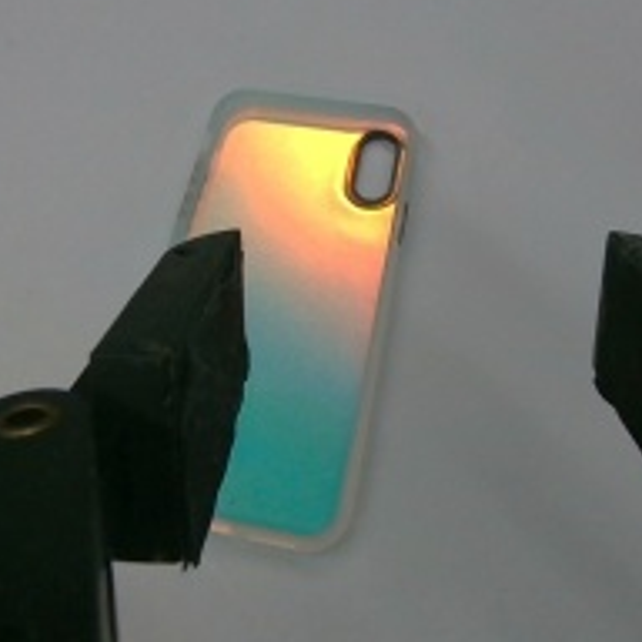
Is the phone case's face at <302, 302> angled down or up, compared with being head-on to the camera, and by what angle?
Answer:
21° up
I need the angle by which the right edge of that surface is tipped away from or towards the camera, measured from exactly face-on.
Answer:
5° towards the camera
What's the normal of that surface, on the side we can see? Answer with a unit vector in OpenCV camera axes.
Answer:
(-0.06, -0.33, -0.94)
